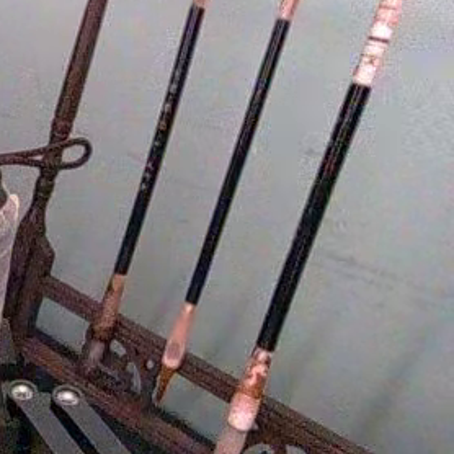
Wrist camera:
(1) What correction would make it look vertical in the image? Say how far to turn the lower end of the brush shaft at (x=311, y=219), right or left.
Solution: turn it right by 20°
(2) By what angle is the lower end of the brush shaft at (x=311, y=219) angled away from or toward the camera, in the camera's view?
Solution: away by 12°
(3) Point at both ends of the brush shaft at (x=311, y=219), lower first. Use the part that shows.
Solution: (x=263, y=349) and (x=360, y=85)
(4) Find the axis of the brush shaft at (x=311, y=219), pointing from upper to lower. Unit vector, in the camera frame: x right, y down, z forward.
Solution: (-0.31, 0.92, 0.24)
